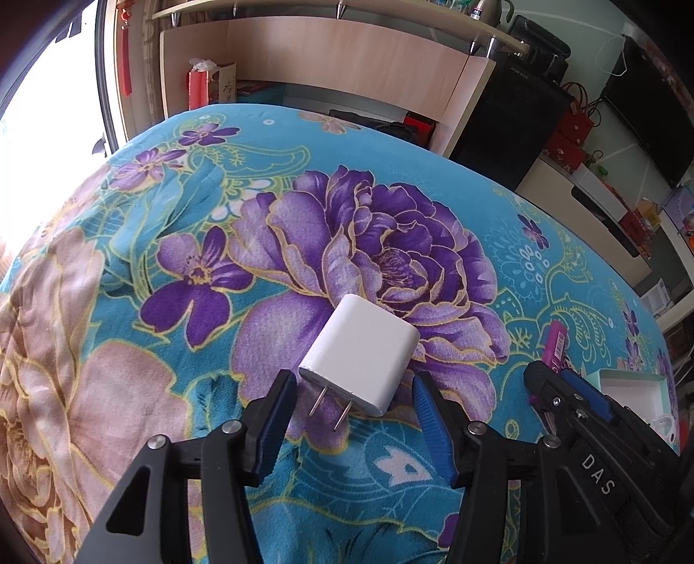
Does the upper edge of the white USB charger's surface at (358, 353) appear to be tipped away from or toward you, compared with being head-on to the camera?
away
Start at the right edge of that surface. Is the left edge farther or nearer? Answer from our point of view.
nearer
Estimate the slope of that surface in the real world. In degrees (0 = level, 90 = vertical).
6 degrees
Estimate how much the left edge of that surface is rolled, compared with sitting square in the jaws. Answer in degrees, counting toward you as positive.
7
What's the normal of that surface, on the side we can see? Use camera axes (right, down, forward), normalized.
(0.12, -0.54, -0.83)
